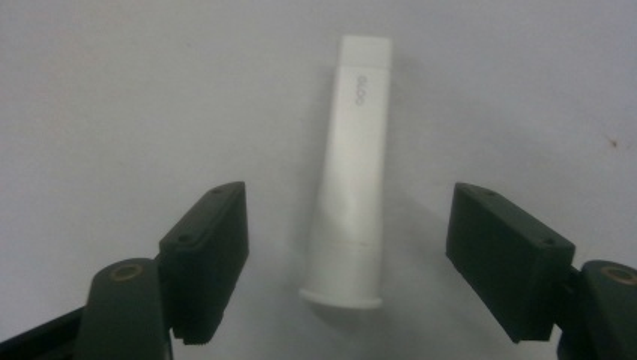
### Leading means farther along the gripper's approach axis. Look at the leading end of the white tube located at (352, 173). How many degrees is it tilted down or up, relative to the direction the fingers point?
61 deg up

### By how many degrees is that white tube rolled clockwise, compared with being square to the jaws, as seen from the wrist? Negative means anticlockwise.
8

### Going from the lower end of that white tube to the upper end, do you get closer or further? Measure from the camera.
further

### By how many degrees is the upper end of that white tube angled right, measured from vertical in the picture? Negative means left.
7

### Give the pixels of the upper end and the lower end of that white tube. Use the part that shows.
(368, 37) and (336, 306)

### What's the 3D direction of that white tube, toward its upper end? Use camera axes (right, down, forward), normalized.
x=0.13, y=-0.97, z=0.18

